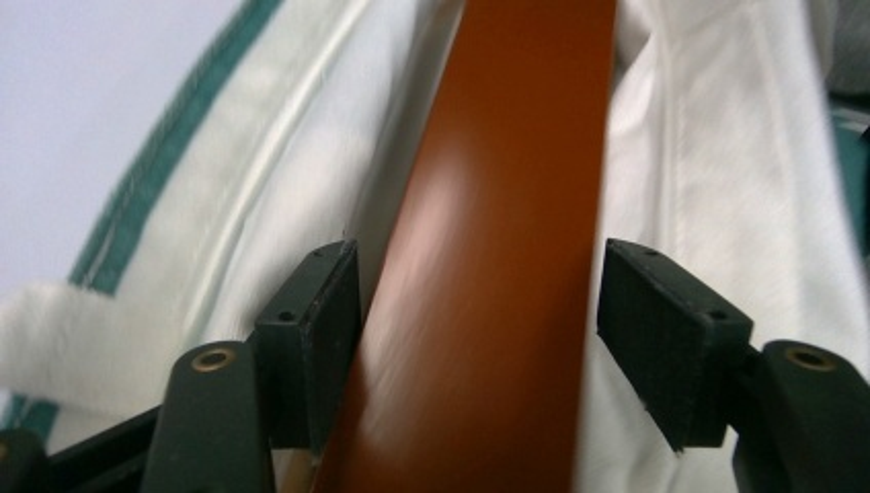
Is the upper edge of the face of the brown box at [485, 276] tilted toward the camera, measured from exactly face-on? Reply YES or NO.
NO

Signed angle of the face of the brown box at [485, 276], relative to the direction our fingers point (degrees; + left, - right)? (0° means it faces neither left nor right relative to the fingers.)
-2

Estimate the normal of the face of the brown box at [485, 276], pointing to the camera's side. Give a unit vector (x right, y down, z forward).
[0.02, -0.39, -0.92]

